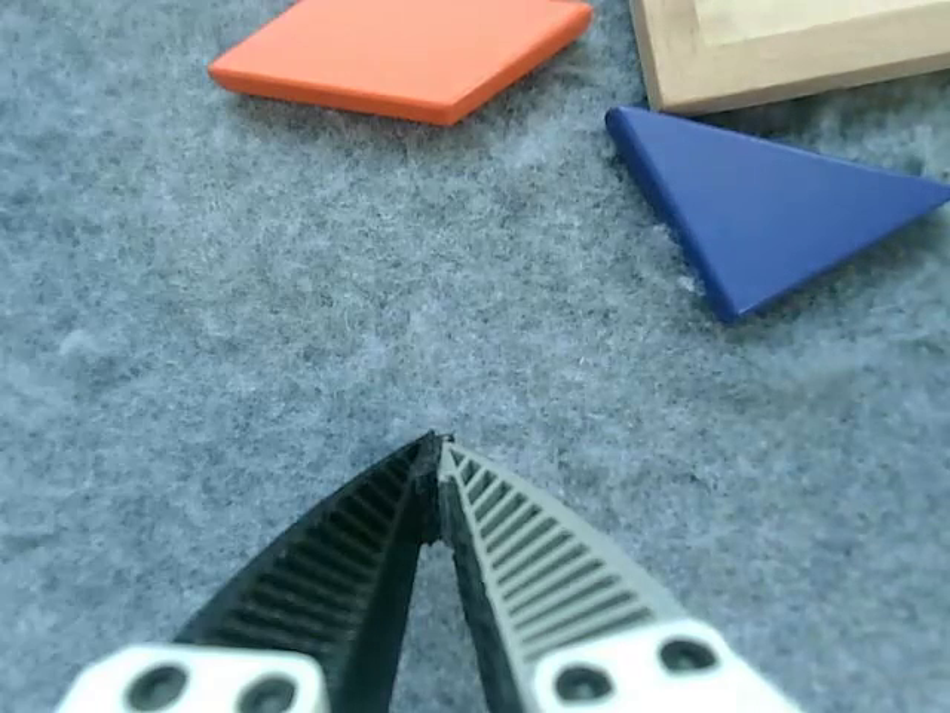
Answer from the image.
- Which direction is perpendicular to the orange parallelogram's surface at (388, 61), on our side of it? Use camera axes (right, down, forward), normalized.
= (-0.08, -0.05, -1.00)
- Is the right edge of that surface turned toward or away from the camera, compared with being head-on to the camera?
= Toward.
